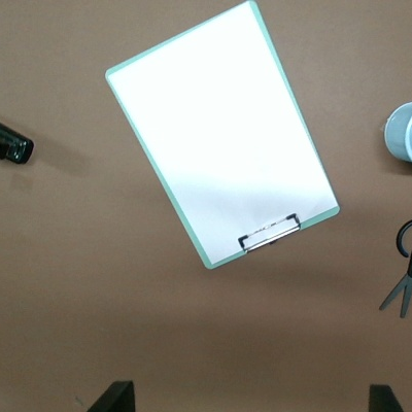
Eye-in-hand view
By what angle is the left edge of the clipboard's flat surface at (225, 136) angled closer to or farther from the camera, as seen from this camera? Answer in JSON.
{"direction": "farther", "degrees": 6}
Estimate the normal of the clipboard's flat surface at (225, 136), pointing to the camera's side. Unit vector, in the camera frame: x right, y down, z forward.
(-0.15, 0.17, -0.97)
